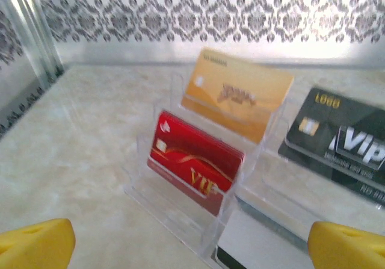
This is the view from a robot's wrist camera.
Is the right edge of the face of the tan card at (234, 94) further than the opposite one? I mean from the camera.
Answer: no
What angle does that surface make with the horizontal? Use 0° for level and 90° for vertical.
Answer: 52°
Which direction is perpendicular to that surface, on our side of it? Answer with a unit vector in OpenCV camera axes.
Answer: [-0.53, -0.07, -0.85]
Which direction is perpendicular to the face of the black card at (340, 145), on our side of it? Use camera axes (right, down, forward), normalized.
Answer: [-0.52, -0.12, -0.85]
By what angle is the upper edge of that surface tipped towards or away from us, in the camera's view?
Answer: 4° away
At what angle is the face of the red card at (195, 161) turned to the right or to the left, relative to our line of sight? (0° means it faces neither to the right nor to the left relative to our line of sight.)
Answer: 36° left
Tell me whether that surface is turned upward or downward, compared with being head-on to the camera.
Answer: down
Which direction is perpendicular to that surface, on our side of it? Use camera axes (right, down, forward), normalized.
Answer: [-0.59, 0.10, -0.80]
